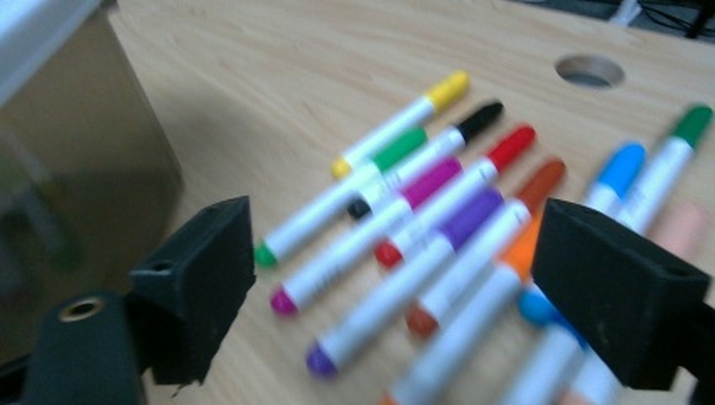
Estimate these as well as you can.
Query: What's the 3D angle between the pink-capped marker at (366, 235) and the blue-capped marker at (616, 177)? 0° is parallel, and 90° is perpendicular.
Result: 6°.
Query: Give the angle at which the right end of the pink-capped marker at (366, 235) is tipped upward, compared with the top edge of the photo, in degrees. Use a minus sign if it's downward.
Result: 40
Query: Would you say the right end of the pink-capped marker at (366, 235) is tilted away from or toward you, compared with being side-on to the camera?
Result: Away from me.
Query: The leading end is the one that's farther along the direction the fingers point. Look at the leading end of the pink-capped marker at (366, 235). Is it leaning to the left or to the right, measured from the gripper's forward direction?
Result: To the right.
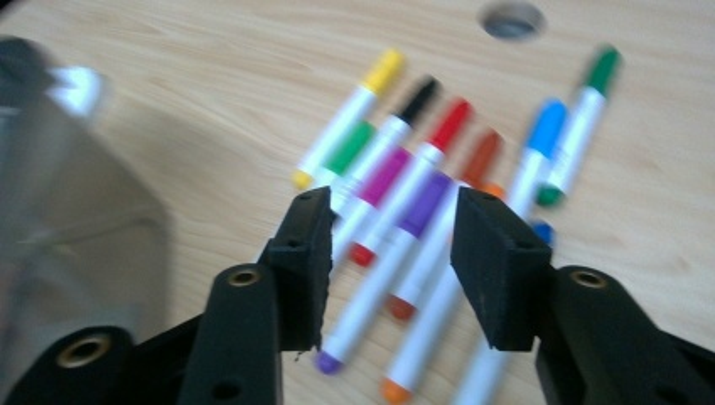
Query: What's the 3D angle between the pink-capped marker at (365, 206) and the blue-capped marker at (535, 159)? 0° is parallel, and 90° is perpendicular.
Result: 6°.
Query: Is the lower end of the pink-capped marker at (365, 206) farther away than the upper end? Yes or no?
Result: No.
